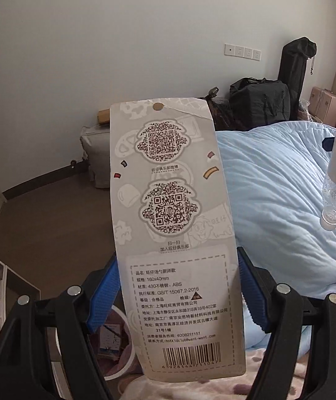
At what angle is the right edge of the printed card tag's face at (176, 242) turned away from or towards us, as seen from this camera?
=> Towards by 6 degrees.
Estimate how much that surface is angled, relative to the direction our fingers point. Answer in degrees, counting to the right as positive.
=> -6
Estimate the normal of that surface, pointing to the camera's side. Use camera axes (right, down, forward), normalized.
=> (-0.14, -0.24, -0.96)
